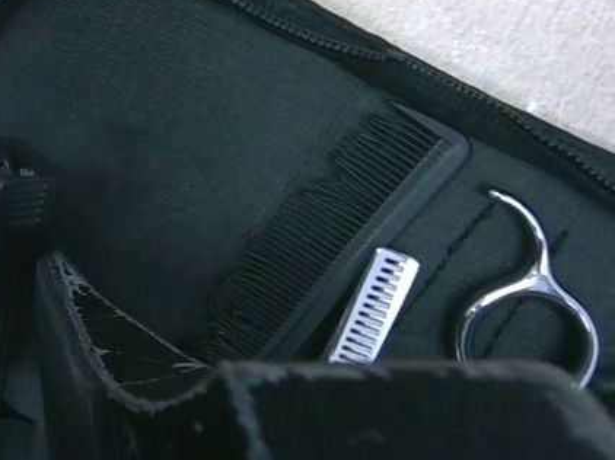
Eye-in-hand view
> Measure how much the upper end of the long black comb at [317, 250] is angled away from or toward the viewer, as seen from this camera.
toward the viewer by 8°
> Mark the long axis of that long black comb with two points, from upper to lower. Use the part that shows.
[434, 118] and [208, 372]
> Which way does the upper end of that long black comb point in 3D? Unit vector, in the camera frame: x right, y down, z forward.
[0.63, -0.77, -0.12]
